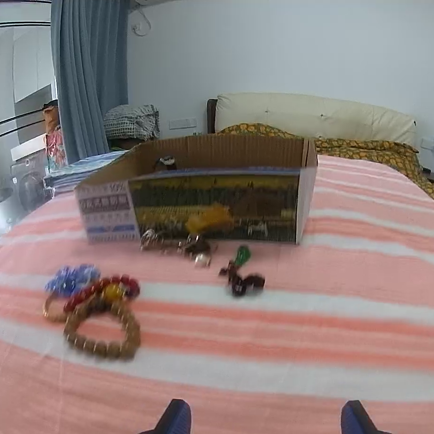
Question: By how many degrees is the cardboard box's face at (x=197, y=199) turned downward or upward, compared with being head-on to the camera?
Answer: 22 degrees downward.

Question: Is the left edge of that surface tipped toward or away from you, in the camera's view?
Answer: Away from me.

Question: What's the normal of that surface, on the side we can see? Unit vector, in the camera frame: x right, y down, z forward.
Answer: [-0.23, 0.41, -0.88]

